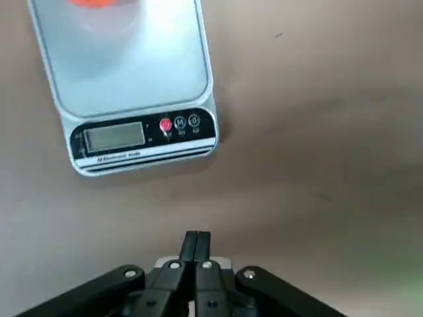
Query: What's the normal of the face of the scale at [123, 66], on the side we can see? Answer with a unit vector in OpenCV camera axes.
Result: [0.18, 0.11, -0.98]
